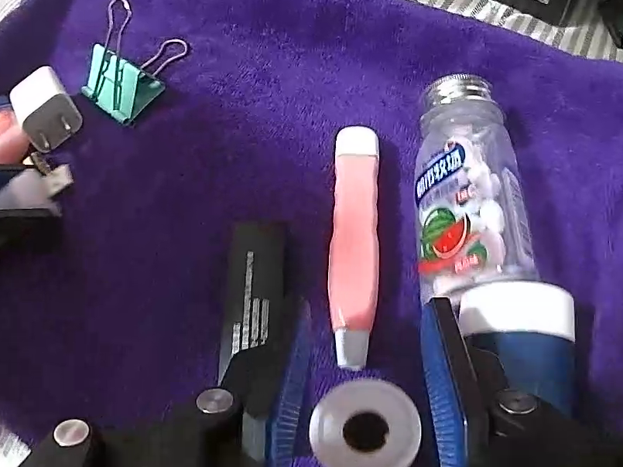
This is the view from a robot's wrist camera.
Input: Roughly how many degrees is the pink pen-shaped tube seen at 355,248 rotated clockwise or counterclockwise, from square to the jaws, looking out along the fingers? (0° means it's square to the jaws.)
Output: 0 degrees
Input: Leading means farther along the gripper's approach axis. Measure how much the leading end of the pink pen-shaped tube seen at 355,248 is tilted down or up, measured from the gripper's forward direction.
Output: 46 degrees up
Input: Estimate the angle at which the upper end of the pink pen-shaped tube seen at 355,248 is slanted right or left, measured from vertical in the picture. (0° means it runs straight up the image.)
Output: 0 degrees
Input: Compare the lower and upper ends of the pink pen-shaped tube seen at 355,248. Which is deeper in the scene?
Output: The upper end
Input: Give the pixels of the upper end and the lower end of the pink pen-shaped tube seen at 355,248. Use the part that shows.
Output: 356,127 and 354,369
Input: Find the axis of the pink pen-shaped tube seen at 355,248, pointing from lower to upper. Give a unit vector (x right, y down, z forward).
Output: x=0.05, y=-0.91, z=0.40
